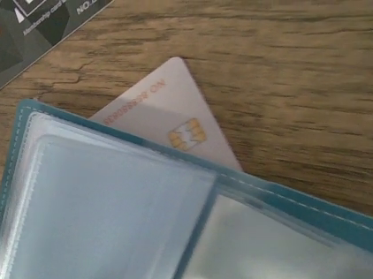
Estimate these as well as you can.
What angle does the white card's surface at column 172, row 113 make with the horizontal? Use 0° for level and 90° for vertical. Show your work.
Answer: Normal (right, down, forward): [-0.27, -0.10, -0.96]
Up: [-0.27, -0.10, -0.96]
Result: 0°.
